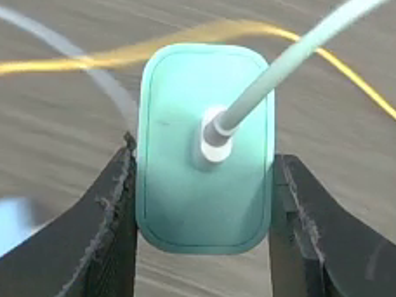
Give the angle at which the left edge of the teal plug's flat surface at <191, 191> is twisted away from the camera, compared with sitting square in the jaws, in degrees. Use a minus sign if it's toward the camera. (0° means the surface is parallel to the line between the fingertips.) 1
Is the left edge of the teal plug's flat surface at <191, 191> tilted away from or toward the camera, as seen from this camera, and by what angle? 3 degrees away
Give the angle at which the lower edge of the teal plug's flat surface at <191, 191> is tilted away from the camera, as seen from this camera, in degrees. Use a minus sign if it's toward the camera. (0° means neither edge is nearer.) 3
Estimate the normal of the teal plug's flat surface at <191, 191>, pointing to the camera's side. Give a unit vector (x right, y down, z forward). [-0.05, 0.00, -1.00]
